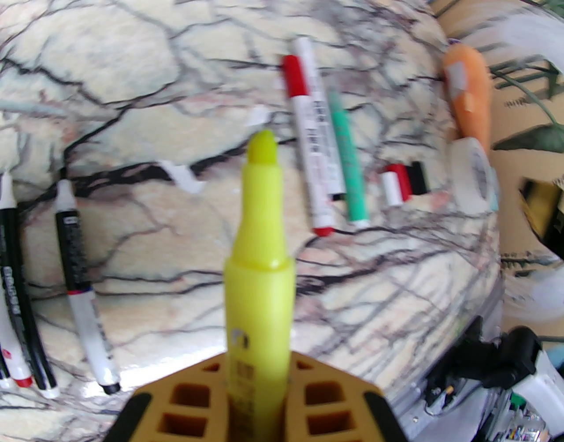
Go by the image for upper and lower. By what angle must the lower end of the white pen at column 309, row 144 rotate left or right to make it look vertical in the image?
Turn it 11° left.
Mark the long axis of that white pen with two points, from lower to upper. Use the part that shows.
column 325, row 236 and column 289, row 55
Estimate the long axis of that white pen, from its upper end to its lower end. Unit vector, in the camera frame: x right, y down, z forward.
x=0.16, y=0.99, z=0.00
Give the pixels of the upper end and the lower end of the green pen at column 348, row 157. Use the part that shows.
column 331, row 88 and column 361, row 228
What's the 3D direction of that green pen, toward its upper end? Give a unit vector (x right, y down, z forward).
x=-0.17, y=-0.99, z=-0.01
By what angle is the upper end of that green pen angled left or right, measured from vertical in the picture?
12° left.
